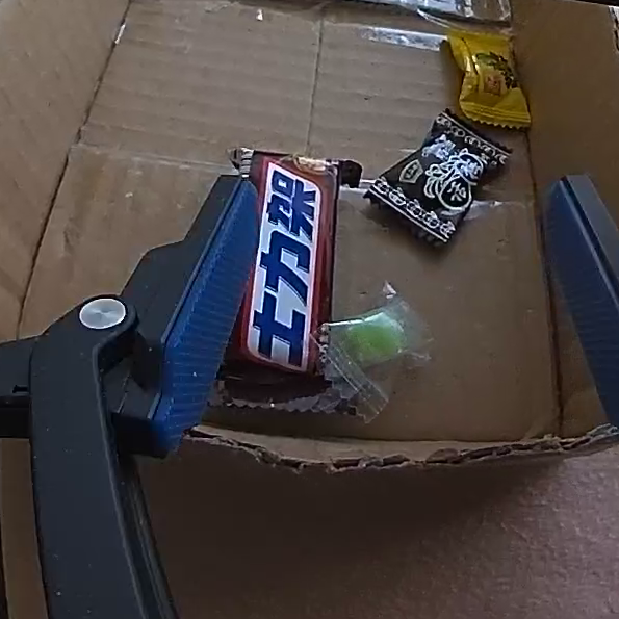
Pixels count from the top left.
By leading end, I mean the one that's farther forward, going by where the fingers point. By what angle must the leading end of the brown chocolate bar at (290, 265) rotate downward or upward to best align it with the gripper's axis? Turn it downward by 32 degrees.
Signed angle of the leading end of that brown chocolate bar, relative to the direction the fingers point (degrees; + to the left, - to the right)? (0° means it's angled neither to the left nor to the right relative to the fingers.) -2
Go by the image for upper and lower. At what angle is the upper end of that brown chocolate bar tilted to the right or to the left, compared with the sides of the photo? To the right by 6 degrees.
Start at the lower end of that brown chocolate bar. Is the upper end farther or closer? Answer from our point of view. Farther.
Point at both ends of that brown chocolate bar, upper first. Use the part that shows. (303, 155) and (280, 375)
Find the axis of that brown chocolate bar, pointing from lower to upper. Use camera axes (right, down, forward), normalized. x=0.09, y=-0.96, z=0.28
